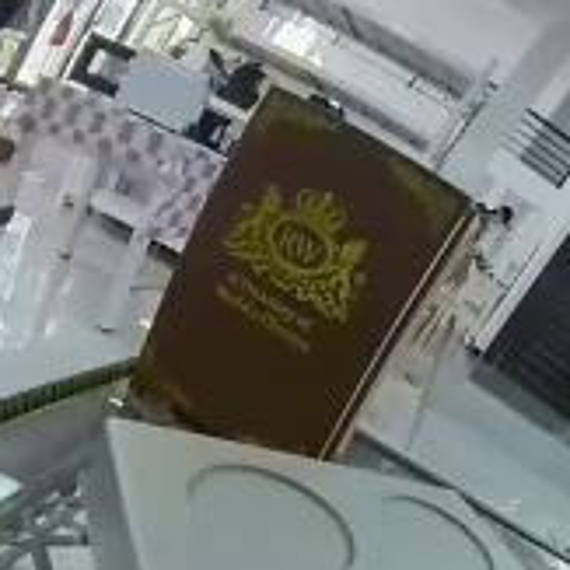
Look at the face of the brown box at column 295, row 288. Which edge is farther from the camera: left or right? The left edge.
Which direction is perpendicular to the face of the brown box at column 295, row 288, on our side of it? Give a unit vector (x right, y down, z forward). x=-0.41, y=-0.05, z=-0.91
